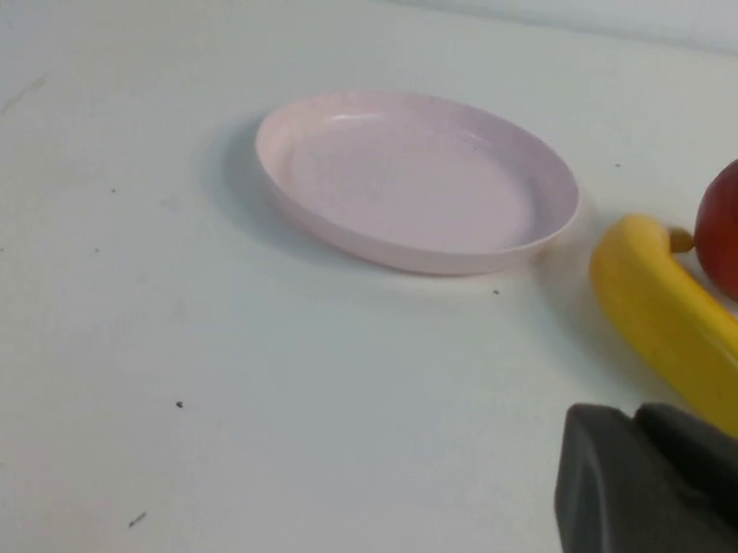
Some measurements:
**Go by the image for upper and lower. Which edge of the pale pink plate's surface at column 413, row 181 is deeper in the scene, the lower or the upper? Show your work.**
Normal (right, down, forward): [0.14, -0.78, -0.61]
Result: upper

